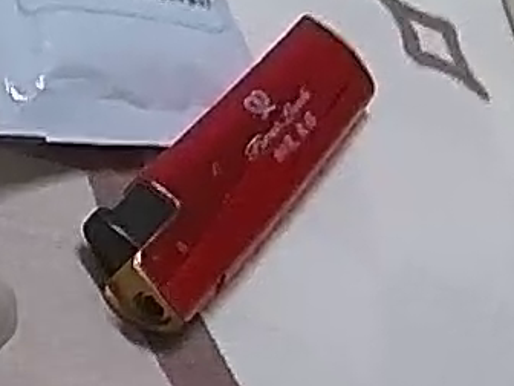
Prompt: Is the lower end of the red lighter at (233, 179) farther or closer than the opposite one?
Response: Closer.

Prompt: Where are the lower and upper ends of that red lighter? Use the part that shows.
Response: (109, 303) and (349, 47)

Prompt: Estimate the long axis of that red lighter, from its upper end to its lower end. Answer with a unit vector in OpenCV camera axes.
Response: x=-0.48, y=0.50, z=-0.72

